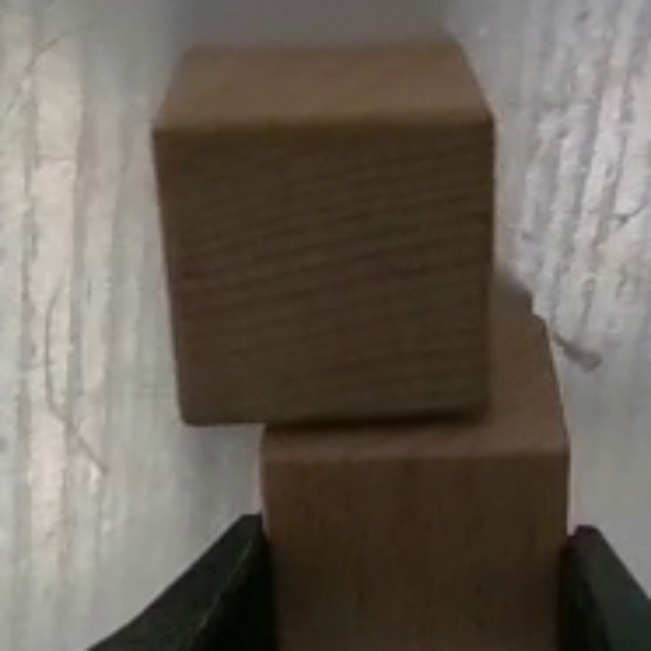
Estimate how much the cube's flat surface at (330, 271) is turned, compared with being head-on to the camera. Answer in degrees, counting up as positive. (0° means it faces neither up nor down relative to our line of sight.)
-23

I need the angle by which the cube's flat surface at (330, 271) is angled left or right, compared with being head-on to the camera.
left by 3 deg

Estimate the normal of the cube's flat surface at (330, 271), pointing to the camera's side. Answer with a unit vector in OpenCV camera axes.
[-0.05, 0.43, -0.90]

